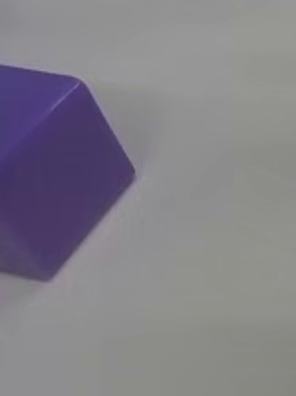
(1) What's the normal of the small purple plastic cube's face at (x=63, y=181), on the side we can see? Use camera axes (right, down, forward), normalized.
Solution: (0.78, 0.24, -0.58)
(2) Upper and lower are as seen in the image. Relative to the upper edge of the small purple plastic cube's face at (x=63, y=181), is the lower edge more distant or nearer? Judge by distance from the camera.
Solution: more distant
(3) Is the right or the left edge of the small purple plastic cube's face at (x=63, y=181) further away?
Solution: right
